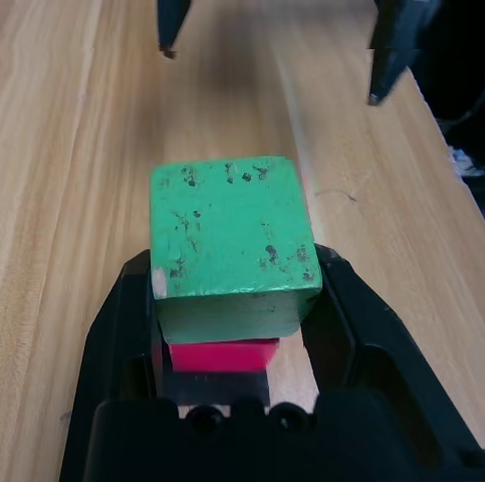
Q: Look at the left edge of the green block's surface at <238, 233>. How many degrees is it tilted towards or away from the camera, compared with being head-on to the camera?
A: 5 degrees towards the camera
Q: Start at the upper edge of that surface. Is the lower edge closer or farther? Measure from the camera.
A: Closer
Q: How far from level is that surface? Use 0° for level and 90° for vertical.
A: 3 degrees
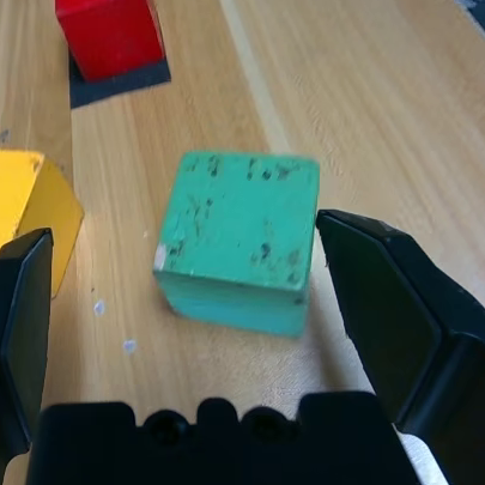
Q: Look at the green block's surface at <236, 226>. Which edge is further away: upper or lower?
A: The upper edge
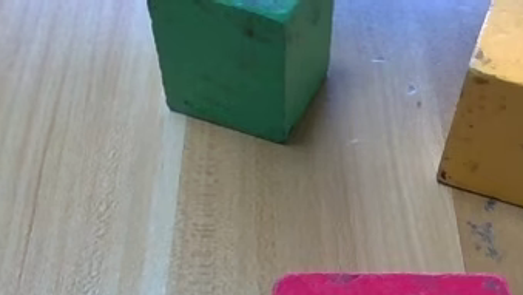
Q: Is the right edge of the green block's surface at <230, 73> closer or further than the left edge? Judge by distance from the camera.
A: Closer
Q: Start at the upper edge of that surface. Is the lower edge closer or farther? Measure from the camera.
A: Farther
